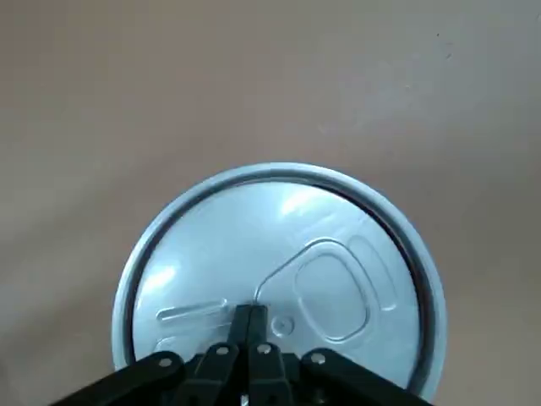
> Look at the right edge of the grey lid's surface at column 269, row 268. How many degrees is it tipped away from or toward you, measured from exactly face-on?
Away by 2°.
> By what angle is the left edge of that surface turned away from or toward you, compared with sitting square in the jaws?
Toward by 3°.
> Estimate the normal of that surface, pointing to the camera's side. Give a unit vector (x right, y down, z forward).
(0.04, -0.06, -1.00)
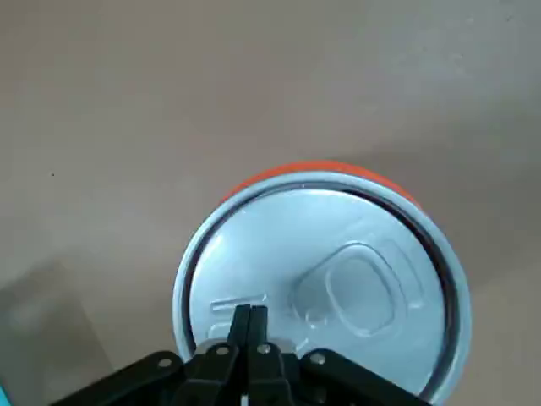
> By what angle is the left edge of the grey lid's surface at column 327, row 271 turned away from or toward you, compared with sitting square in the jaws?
Away by 4°.
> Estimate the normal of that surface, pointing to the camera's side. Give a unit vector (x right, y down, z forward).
(-0.07, 0.04, -1.00)
